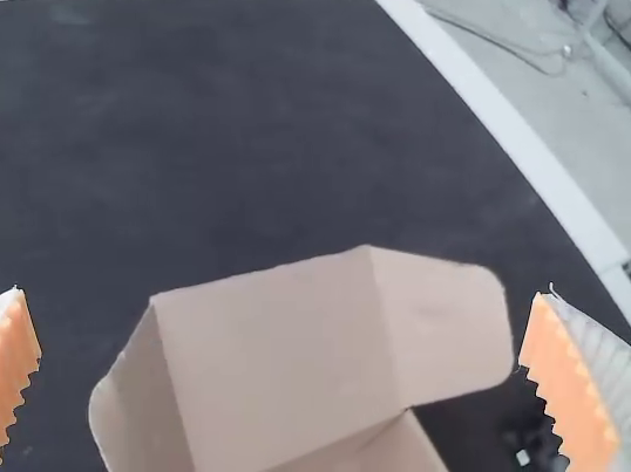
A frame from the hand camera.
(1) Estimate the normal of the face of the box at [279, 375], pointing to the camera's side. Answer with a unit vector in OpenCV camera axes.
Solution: (0.56, -0.13, -0.82)
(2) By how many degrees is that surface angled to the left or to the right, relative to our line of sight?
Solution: Right by 31 deg
